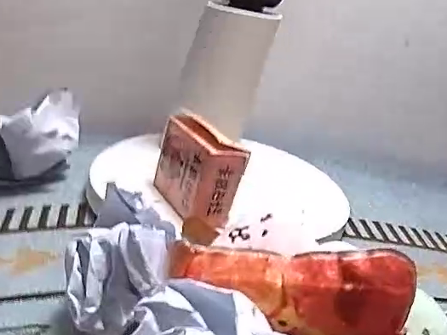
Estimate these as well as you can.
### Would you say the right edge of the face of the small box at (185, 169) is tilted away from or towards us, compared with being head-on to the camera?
Towards.

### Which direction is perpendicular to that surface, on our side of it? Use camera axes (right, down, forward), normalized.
x=-0.86, y=-0.06, z=-0.50

